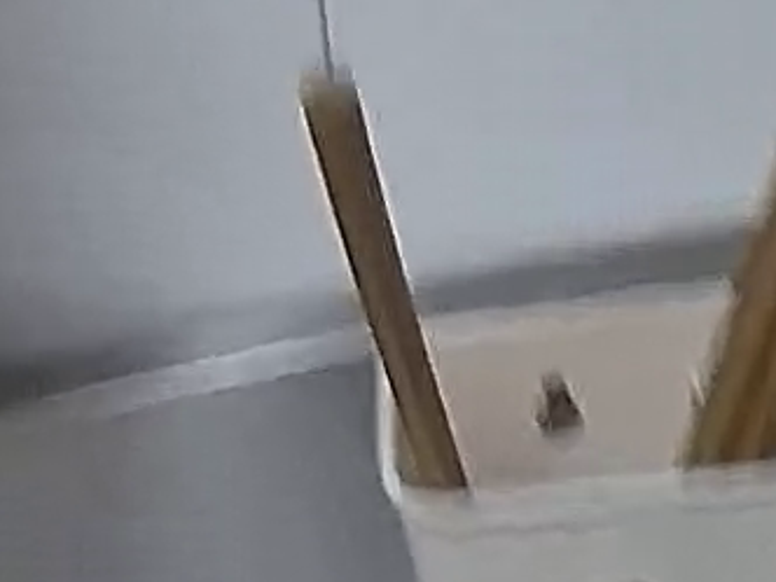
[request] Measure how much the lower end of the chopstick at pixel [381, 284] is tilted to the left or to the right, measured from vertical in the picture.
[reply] right by 17°
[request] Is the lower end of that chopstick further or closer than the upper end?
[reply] further
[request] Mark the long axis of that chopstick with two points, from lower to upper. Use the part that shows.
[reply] [451, 495] and [321, 71]
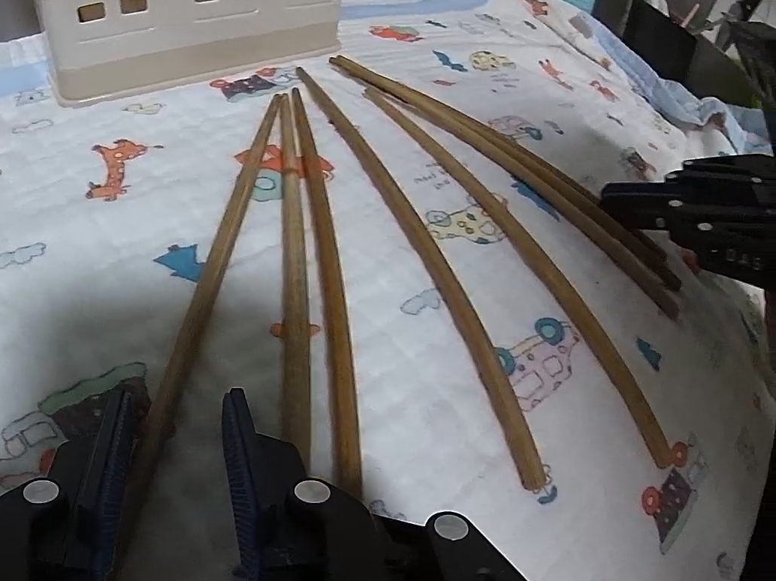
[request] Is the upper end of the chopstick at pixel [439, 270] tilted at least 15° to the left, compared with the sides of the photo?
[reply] yep
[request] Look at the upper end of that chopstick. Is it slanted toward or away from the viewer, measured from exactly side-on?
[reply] away
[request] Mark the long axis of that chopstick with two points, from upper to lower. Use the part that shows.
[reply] [300, 70] and [537, 490]
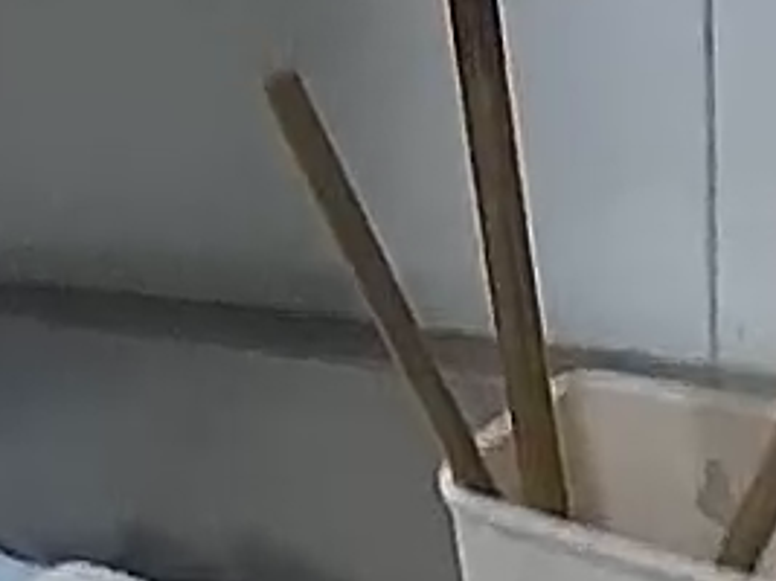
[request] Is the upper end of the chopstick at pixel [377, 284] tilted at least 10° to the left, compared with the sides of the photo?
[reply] yep
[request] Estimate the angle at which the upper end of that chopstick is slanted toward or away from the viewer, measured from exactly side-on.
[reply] toward by 33°
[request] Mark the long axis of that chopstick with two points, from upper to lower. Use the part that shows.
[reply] [274, 71] and [484, 496]
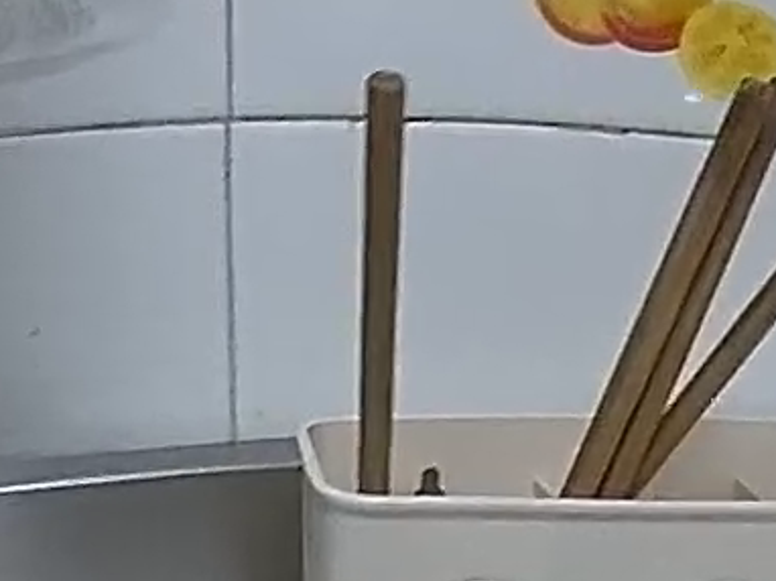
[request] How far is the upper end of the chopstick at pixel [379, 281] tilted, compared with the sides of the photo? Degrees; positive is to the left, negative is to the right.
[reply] -2
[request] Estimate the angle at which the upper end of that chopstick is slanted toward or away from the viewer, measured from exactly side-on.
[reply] toward by 32°
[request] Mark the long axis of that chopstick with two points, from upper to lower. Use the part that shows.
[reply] [384, 71] and [373, 493]
